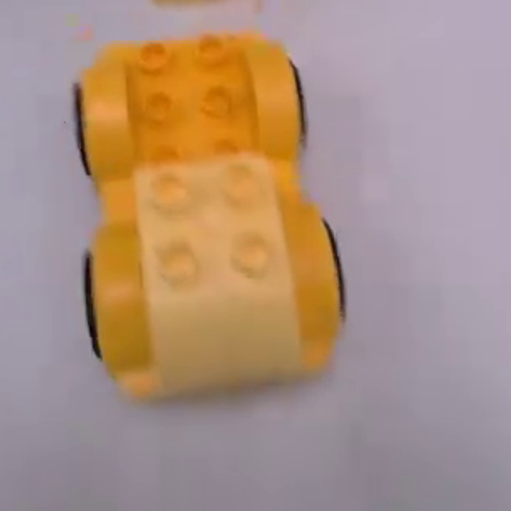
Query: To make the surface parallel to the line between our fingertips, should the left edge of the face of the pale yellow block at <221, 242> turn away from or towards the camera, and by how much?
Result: turn it away from the camera by 2 deg
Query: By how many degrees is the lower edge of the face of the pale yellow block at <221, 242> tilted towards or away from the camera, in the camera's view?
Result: towards by 19 deg
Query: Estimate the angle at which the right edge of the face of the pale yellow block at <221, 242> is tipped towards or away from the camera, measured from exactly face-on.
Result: 0 deg
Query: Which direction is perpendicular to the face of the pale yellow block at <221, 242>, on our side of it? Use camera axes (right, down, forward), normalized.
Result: x=0.05, y=-0.30, z=-0.95
